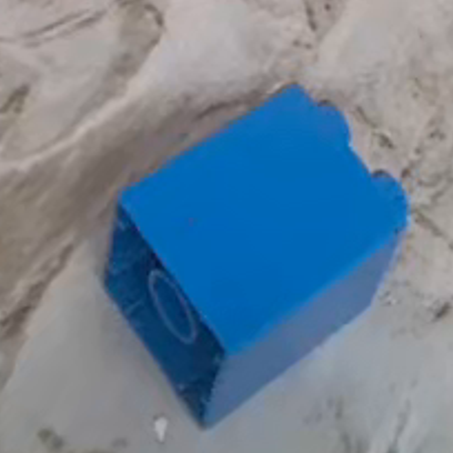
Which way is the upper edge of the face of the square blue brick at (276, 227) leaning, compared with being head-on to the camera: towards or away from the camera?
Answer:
away
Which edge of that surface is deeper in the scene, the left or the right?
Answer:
right
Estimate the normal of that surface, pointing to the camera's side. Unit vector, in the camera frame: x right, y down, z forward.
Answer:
[0.14, -0.44, -0.89]
